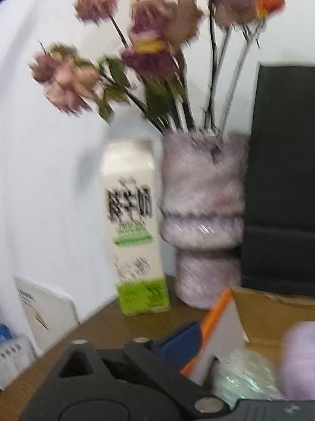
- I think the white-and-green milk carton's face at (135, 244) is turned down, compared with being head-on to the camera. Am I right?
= yes
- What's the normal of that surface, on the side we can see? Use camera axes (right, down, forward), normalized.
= x=0.03, y=0.17, z=-0.99
